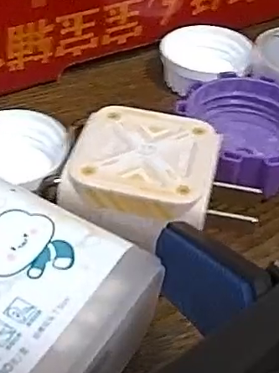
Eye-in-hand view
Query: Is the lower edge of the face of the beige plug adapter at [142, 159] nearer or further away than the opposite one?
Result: nearer
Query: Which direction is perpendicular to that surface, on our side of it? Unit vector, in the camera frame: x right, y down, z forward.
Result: (0.07, -0.74, -0.67)
